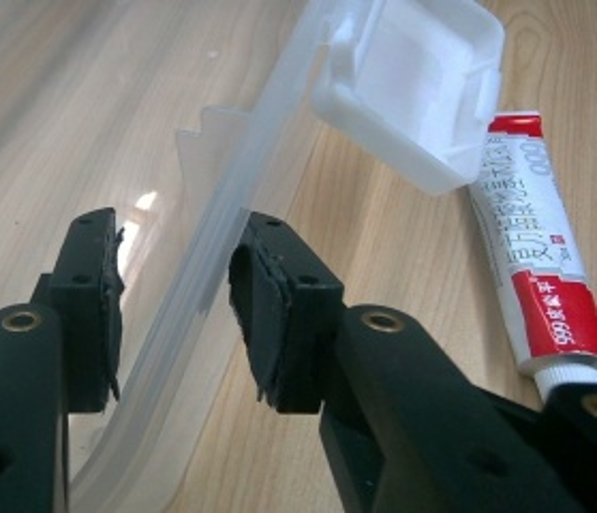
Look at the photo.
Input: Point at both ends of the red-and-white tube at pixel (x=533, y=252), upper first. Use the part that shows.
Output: (x=503, y=113) and (x=565, y=399)
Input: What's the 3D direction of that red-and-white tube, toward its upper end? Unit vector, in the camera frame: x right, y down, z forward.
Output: [0.09, -0.81, 0.58]
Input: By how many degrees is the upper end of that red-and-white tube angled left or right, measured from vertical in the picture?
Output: left by 12°
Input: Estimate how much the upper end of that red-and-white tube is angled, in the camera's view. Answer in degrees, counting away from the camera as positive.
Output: 38
